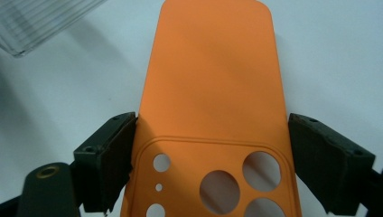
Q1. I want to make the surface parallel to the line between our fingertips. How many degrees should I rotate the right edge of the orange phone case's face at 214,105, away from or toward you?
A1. Turn it away from me by 1°

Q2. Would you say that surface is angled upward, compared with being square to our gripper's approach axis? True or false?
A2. True

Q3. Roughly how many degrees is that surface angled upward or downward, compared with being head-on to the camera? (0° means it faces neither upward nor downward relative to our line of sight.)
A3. Upward by 26°

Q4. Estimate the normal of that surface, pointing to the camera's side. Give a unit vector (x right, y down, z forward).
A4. (-0.01, -0.43, -0.90)

